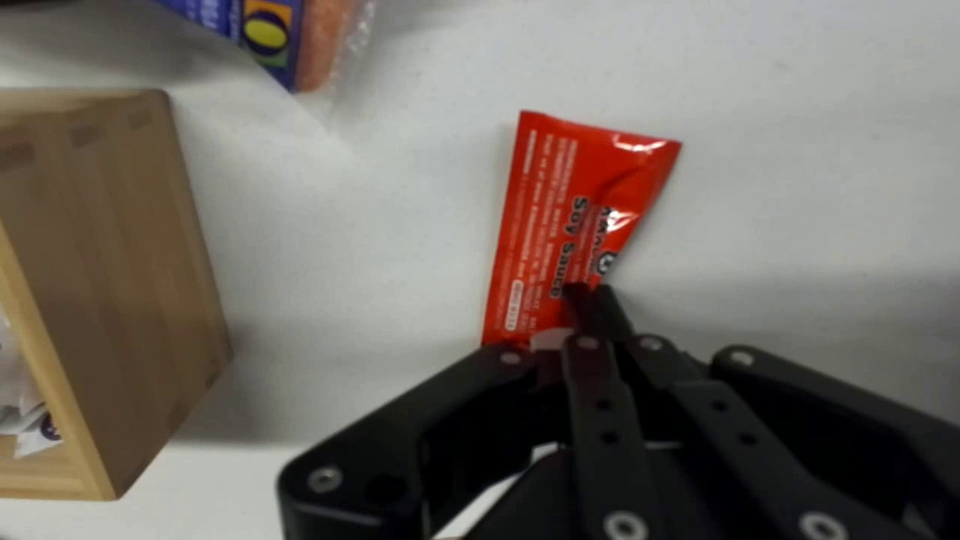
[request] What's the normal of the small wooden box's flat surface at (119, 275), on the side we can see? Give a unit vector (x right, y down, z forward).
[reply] [1.00, 0.02, -0.07]
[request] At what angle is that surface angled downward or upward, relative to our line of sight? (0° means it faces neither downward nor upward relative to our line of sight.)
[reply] Down by 2 deg.
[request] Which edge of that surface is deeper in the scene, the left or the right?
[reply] Right.
